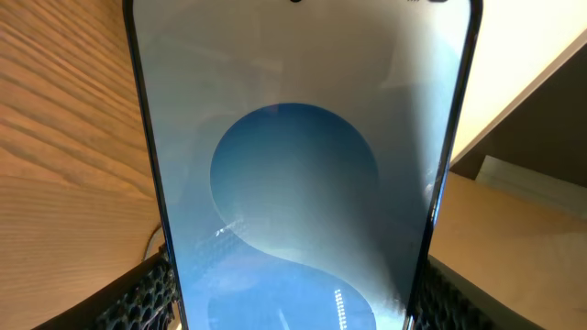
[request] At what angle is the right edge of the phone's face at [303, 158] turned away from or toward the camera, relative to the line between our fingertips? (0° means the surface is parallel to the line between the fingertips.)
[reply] toward by 2°
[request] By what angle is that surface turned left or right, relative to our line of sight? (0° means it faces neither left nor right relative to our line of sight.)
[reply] left by 1°
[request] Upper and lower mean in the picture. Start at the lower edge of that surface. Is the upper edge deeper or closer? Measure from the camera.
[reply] closer
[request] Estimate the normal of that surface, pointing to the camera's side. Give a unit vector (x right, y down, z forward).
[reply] [-0.05, 0.33, -0.94]
